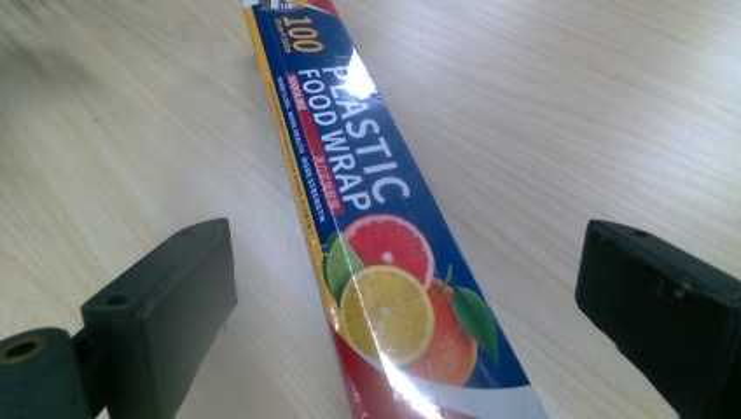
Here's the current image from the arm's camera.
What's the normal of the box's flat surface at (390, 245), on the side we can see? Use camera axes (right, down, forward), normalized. (0.01, -0.54, -0.84)
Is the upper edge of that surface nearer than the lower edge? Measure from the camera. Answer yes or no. No
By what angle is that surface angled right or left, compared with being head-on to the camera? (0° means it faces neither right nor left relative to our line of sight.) 3 degrees right
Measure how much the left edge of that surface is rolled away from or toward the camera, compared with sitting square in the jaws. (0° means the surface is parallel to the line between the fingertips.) 0 degrees
